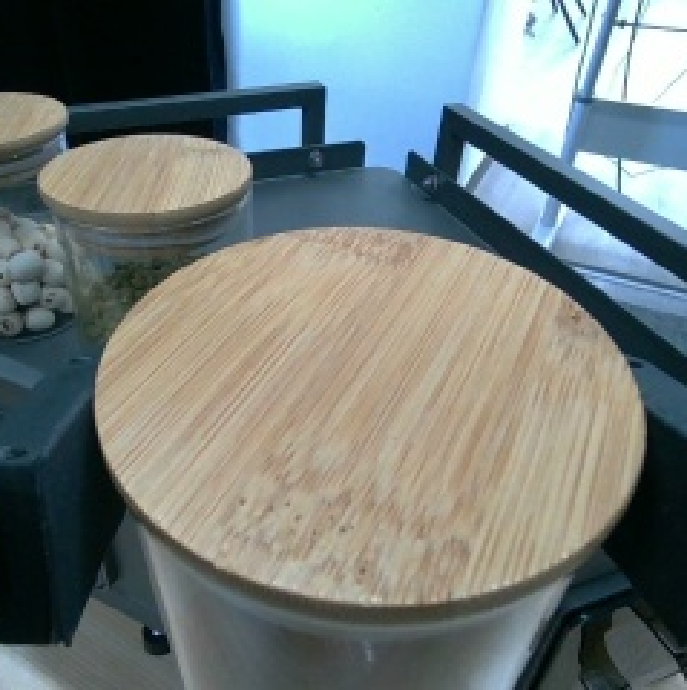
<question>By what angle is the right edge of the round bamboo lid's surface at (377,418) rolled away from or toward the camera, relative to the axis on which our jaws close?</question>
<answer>1° toward.</answer>
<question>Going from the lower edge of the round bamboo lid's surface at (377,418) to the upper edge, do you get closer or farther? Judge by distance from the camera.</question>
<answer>Farther.</answer>
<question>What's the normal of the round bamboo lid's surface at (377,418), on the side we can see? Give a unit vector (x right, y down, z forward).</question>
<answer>x=0.05, y=-0.73, z=-0.68</answer>
